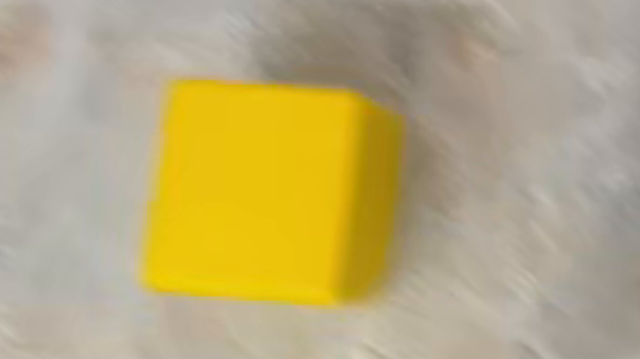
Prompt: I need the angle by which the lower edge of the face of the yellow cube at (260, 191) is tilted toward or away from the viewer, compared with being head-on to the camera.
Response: 4 degrees toward.

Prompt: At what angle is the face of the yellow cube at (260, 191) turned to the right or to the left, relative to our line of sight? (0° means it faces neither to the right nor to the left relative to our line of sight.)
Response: 20 degrees left.

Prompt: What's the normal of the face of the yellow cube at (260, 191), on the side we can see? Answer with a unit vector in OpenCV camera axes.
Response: [-0.31, -0.06, -0.95]

